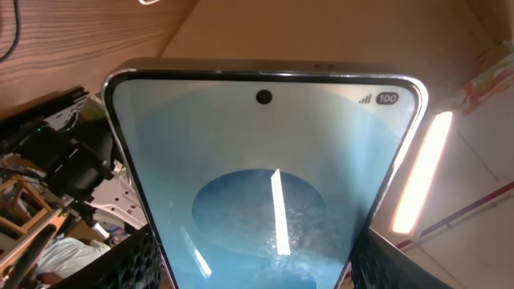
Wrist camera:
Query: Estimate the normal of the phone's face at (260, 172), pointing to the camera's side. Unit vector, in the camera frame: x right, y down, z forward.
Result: (-0.01, 0.54, -0.84)
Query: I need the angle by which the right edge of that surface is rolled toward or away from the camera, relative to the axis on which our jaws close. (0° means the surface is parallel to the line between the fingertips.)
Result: 0 deg.
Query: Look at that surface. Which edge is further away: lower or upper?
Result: Lower.
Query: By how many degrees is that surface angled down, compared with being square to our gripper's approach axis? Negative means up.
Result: 7
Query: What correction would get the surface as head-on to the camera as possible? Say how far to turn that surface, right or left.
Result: 0 deg.
